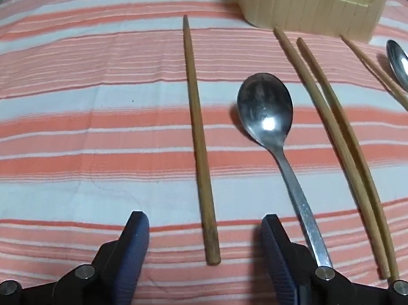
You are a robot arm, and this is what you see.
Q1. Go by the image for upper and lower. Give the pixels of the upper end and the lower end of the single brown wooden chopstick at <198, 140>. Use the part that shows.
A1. <184, 15> and <213, 265>

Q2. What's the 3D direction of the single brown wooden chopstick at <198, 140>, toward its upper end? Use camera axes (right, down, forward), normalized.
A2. x=-0.10, y=-0.79, z=0.60

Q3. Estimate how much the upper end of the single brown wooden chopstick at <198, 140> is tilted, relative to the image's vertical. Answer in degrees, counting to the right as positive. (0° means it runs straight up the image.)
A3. -7

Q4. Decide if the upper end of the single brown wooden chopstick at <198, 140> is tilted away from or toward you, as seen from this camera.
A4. away

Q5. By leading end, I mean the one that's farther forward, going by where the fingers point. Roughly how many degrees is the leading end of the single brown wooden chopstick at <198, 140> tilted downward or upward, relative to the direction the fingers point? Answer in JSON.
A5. {"direction": "up", "degrees": 37}

